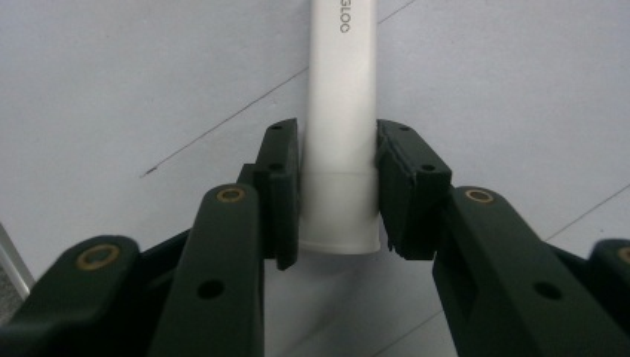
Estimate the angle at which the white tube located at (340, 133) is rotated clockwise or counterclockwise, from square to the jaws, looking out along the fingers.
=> clockwise by 2°
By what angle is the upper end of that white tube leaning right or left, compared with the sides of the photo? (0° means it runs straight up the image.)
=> right by 2°
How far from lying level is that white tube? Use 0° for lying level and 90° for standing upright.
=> 3°
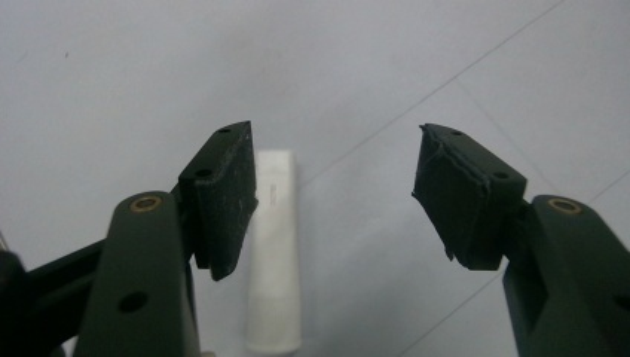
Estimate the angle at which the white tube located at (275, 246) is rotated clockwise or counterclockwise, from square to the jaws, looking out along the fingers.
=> 0°
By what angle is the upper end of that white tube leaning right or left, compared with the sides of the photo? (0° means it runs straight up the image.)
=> right by 1°
